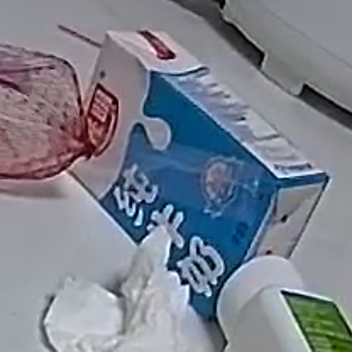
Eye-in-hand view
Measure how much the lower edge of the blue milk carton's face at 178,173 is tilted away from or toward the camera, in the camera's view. 3 deg away
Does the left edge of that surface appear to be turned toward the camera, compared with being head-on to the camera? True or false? false
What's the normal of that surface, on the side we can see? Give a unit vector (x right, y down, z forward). (-0.63, 0.04, -0.78)
